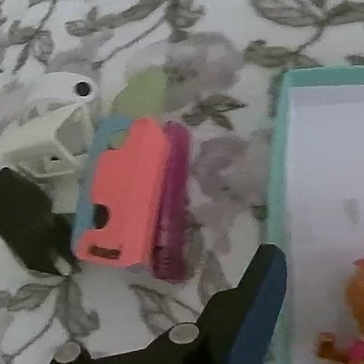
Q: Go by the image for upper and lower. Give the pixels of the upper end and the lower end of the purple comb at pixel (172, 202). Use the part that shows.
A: (184, 123) and (166, 281)
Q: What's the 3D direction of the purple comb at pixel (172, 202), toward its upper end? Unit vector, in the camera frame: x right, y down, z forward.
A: (0.13, -0.94, 0.33)
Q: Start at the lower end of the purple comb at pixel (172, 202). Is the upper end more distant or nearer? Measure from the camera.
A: more distant
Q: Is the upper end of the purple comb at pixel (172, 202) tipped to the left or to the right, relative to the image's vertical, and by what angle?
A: to the right by 6 degrees
